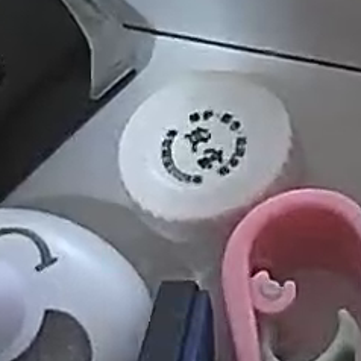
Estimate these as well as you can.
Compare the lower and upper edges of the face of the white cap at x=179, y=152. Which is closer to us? Lower.
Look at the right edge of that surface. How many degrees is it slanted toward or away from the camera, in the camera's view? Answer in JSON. {"direction": "toward", "degrees": 19}
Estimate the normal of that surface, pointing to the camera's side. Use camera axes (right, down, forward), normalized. (-0.28, -0.49, -0.82)
